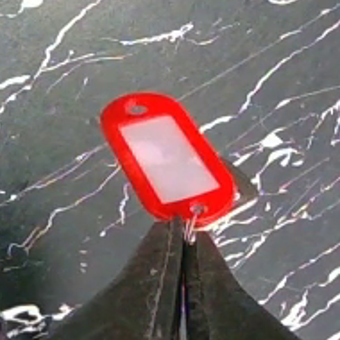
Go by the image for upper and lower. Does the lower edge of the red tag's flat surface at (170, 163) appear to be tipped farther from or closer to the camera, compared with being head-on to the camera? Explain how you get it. Normal (right, down, forward): (-0.11, -0.64, -0.76)
Result: Closer
